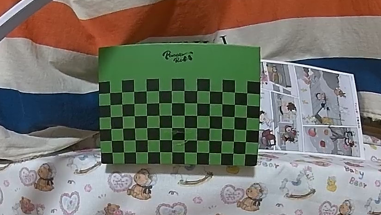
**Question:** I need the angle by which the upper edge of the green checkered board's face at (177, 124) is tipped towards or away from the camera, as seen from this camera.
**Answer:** Towards the camera by 5°.

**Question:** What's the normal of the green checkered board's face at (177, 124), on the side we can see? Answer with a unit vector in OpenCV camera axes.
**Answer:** x=0.01, y=0.02, z=-1.00

